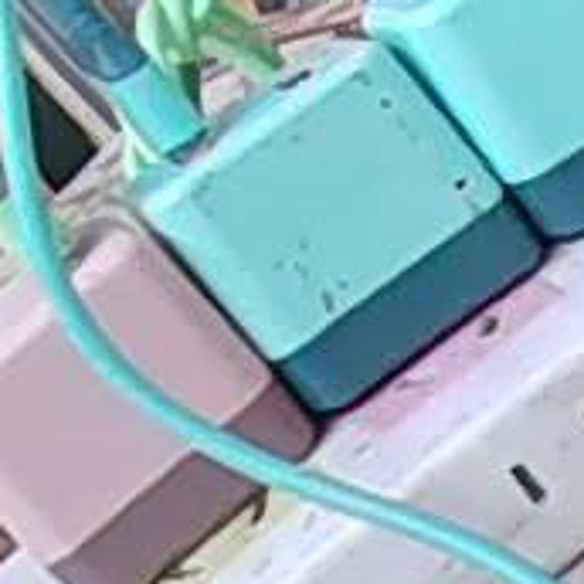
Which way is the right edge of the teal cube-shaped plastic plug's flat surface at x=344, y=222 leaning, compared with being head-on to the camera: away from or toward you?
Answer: away
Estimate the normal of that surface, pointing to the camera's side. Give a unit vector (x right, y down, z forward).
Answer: (0.29, 0.12, -0.95)
